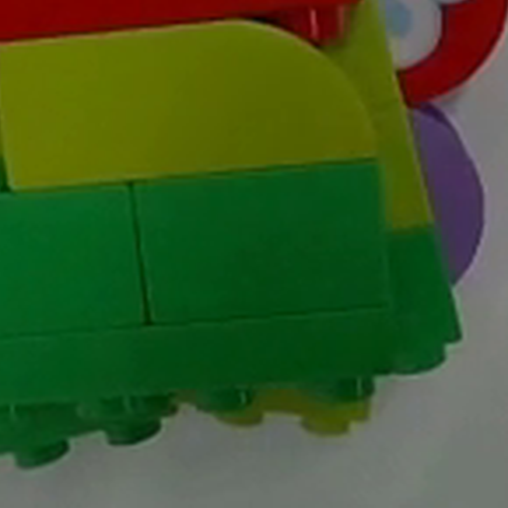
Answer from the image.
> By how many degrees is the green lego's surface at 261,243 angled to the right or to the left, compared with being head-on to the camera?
2° left
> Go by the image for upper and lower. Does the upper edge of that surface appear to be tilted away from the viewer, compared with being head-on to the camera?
no
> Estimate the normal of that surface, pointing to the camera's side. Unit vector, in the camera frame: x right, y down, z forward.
(-0.04, 0.26, -0.97)
